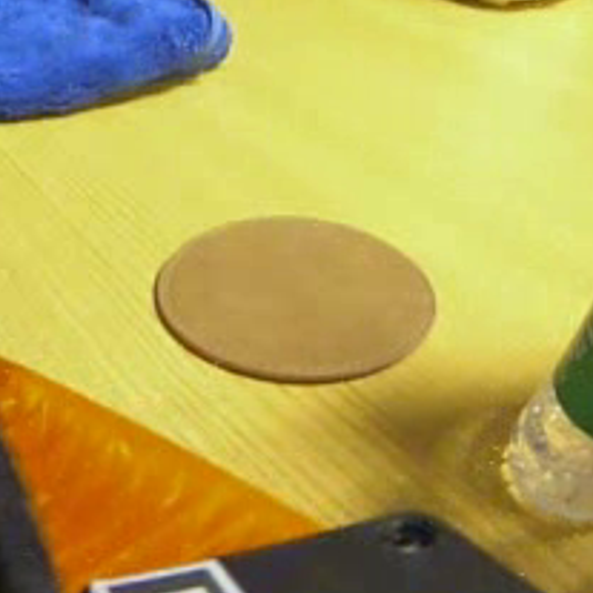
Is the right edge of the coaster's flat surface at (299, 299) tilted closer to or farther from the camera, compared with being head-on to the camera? farther
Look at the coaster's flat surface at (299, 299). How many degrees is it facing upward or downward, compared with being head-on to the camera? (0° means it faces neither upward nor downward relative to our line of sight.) up by 50°
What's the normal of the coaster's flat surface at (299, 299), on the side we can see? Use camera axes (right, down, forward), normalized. [0.18, -0.75, -0.64]
